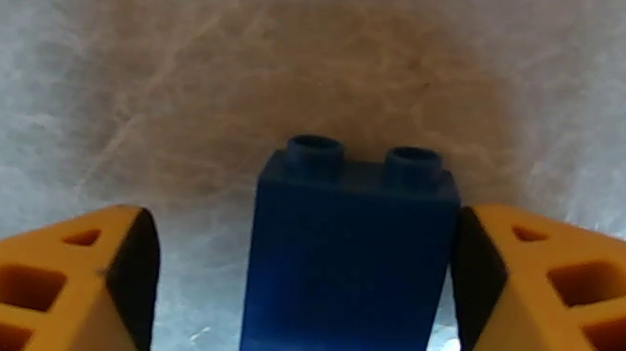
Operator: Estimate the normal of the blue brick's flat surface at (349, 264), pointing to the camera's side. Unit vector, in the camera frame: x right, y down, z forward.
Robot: [-0.04, 0.34, -0.94]
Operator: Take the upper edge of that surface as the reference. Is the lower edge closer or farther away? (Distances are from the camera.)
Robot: farther away
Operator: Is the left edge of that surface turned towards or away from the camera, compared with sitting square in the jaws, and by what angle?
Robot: 4° away
